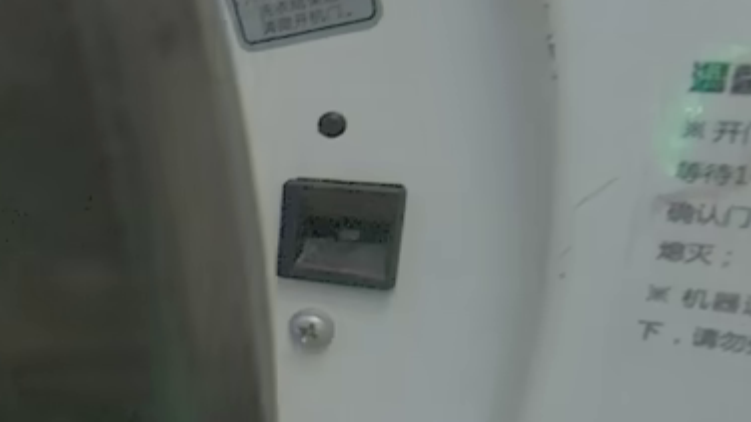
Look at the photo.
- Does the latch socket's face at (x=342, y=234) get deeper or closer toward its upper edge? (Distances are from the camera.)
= Closer.
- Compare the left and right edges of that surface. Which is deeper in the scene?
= The left edge.
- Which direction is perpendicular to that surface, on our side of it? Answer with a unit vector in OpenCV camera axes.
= (-0.34, 0.33, -0.88)
